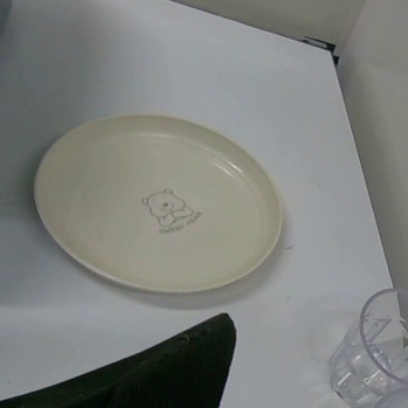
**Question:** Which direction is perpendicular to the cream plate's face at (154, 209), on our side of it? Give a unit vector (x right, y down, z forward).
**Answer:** x=0.19, y=-0.62, z=-0.76

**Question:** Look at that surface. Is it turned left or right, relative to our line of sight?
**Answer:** right

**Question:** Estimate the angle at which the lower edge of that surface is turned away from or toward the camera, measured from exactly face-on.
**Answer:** toward the camera by 38 deg

